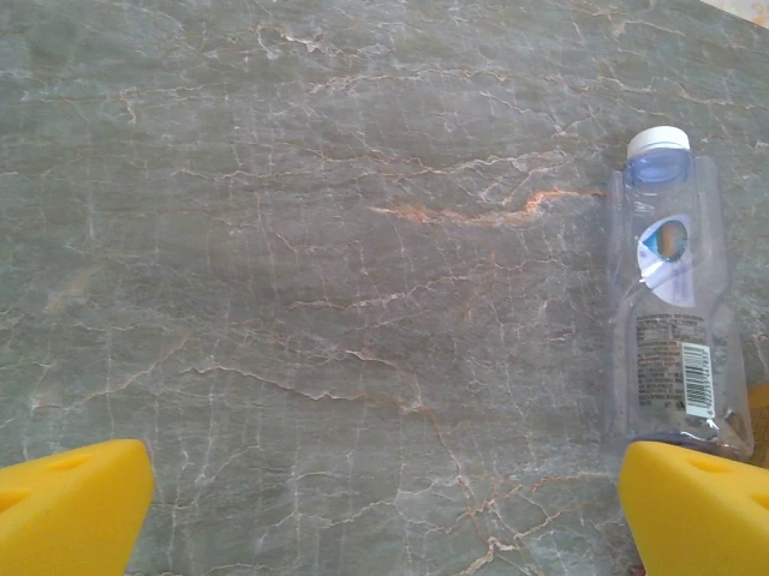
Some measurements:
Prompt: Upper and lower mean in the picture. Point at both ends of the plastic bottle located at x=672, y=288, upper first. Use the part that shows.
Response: x=662, y=126 and x=682, y=452

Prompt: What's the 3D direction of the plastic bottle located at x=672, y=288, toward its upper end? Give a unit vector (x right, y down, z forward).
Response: x=0.22, y=-0.86, z=0.45

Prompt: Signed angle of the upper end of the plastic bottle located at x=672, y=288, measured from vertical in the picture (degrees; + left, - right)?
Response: 3

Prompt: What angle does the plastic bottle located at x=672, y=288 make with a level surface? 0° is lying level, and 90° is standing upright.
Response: 2 degrees

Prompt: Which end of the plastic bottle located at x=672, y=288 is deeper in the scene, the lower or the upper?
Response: The upper end

